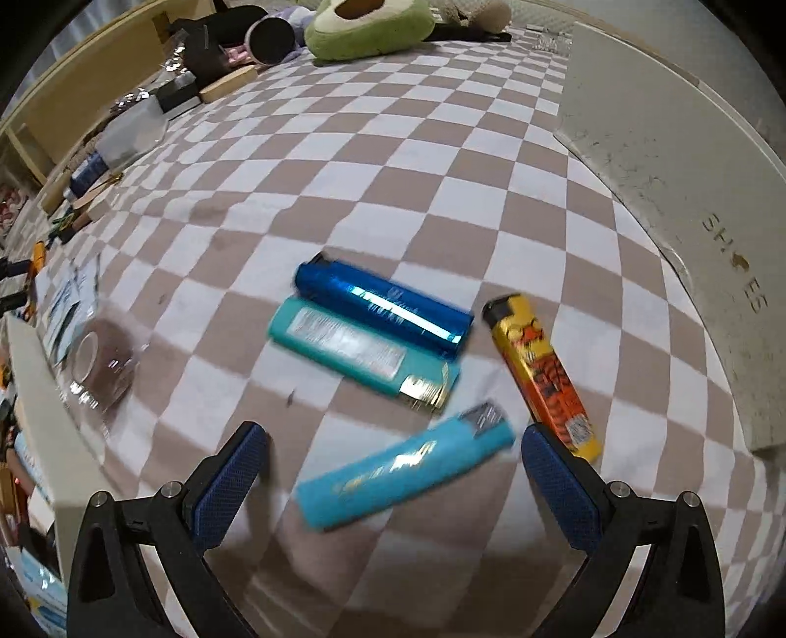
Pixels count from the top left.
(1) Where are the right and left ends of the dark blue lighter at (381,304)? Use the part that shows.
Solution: (465,341) and (297,268)
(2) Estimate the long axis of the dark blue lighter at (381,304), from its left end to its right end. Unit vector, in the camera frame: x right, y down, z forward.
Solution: [0.89, 0.39, -0.23]
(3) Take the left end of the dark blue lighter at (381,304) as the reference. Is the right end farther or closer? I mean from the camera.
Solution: closer
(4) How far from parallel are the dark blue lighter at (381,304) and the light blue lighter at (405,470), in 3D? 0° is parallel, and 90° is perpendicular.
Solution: 53°
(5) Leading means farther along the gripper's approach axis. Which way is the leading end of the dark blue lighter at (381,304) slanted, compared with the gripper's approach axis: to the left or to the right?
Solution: left
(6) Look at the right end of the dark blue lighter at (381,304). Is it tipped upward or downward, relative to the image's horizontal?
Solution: down
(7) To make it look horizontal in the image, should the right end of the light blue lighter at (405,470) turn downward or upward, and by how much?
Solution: turn it 25° down
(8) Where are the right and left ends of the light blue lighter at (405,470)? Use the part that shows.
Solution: (505,417) and (301,512)
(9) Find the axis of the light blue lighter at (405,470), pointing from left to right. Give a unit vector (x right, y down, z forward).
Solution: [0.90, -0.40, 0.15]
